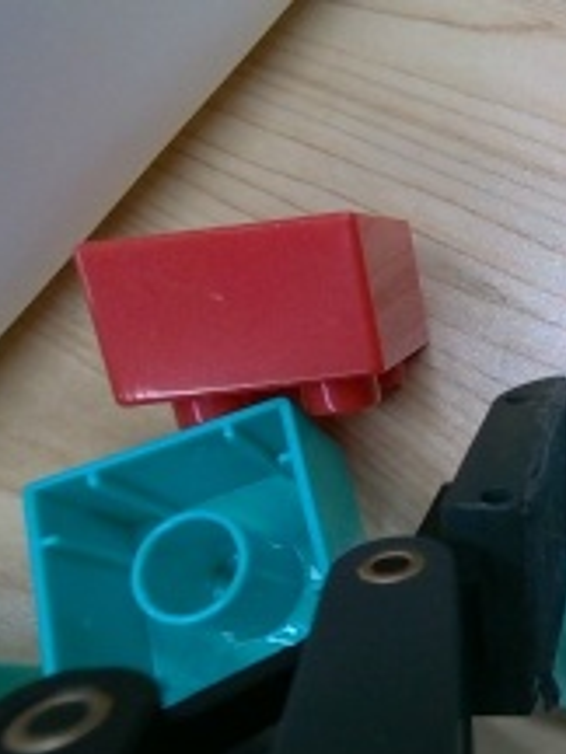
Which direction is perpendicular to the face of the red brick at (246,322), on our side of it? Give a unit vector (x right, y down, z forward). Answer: (-0.33, 0.17, -0.93)
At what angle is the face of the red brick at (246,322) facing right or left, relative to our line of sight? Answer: left by 22 deg
